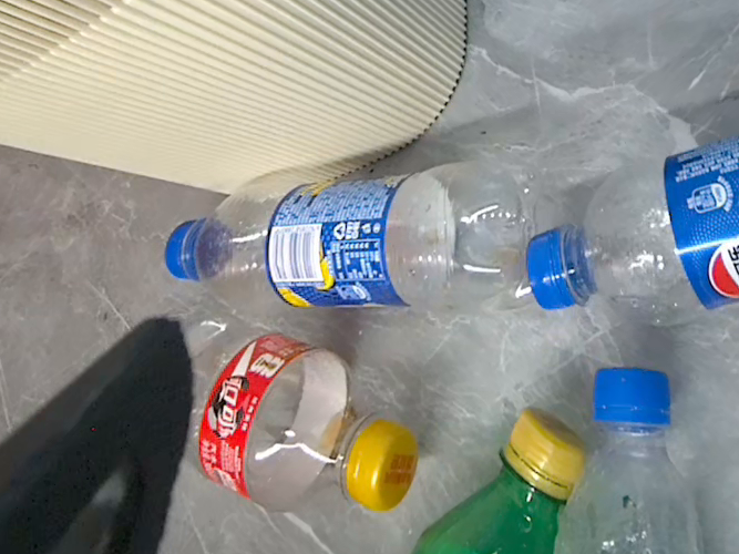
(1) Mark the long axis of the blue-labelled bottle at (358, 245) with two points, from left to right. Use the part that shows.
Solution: (166, 247) and (531, 243)
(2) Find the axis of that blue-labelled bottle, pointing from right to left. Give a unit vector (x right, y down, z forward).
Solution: (-0.76, -0.04, 0.65)
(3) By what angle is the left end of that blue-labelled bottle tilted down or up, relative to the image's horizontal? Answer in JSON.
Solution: {"direction": "down", "degrees": 1}
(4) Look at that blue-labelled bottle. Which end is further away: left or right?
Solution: the left end
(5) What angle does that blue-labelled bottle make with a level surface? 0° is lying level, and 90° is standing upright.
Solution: 0 degrees
